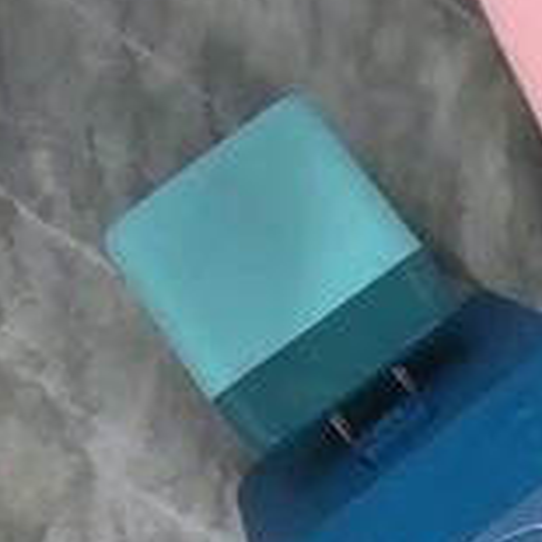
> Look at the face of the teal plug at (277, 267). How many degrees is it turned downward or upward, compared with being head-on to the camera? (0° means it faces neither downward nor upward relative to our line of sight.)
Upward by 4°
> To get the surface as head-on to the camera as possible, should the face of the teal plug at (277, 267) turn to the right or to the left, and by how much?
Turn it to the right by 4°
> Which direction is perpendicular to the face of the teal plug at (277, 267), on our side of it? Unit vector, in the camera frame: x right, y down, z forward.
(-0.07, -0.06, -1.00)
